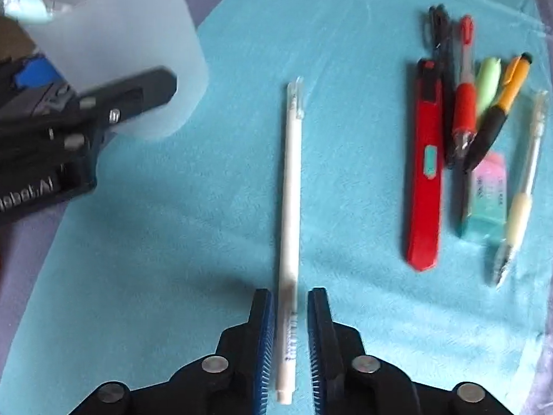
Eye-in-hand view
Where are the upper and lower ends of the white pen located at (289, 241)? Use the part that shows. (296, 78) and (283, 404)
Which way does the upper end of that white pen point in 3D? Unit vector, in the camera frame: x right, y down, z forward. [0.06, -0.91, 0.41]
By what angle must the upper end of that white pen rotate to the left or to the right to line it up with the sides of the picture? turn it left by 2 deg
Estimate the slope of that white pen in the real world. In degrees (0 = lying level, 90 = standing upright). 2 deg
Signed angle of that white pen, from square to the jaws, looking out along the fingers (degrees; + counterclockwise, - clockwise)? -3
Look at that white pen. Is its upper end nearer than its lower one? nope
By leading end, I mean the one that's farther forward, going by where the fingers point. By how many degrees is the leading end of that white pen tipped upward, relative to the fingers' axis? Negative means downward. 51
